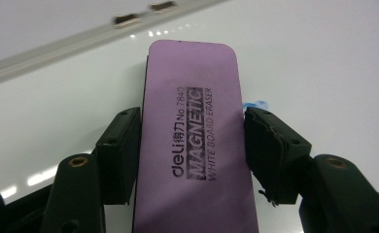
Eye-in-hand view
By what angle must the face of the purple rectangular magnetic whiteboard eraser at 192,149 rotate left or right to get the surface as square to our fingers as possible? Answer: Turn it left by 5 degrees
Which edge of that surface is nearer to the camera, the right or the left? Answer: Left
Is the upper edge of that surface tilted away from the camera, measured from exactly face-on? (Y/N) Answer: Y
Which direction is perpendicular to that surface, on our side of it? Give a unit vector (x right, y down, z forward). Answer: x=0.14, y=-0.42, z=-0.90
